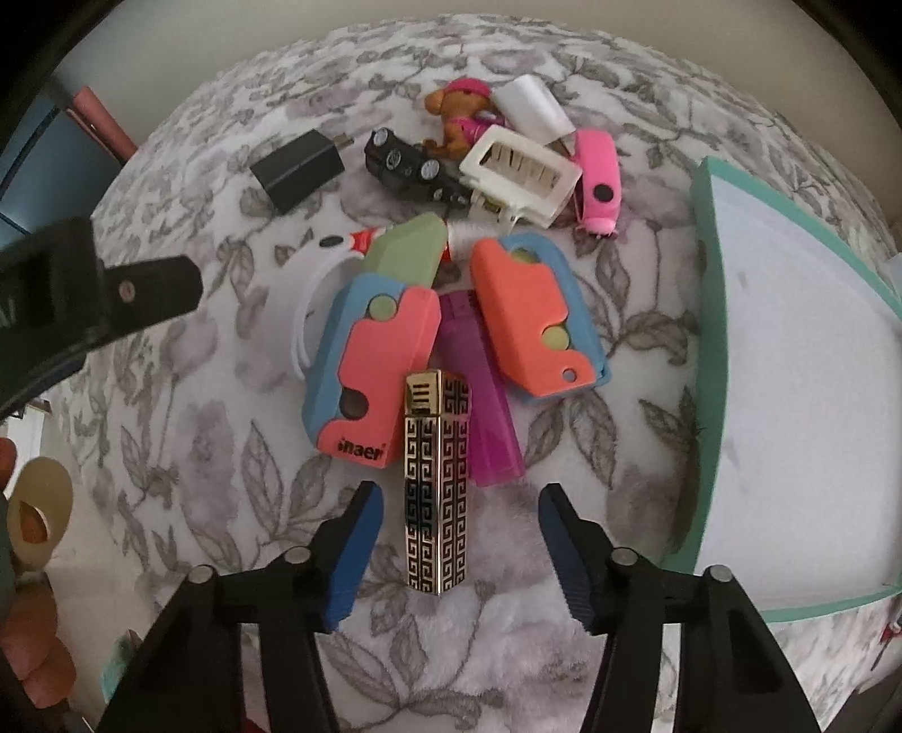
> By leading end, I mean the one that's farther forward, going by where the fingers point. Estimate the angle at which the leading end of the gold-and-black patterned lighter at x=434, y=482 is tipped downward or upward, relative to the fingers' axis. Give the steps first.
Ends: upper x=433, y=369; lower x=438, y=594
Axis, lower to upper (right, down, forward): x=-0.02, y=-0.98, z=0.19
Fingers: x=0.02, y=-0.17, z=0.99
Result: 69° up
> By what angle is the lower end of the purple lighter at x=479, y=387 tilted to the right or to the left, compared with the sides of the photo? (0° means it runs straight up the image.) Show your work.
Ends: lower x=507, y=482; upper x=450, y=292
Result: 17° right
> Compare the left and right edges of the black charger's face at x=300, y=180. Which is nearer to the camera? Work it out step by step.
Normal (right, down, forward): x=0.63, y=0.70, z=-0.33
Result: left
